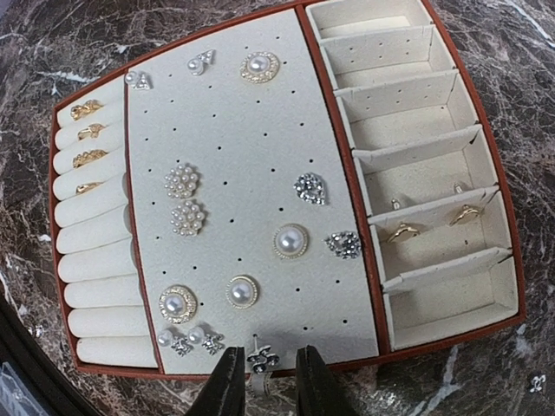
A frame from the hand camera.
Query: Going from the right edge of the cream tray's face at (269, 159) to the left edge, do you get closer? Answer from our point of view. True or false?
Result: false
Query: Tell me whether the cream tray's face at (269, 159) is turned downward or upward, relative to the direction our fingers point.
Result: up
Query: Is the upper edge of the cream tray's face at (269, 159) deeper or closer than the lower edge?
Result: deeper
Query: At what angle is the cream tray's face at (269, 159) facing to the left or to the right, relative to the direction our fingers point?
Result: left by 14 degrees
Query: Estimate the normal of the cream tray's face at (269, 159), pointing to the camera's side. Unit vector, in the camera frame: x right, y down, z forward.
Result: [-0.20, -0.11, -0.97]
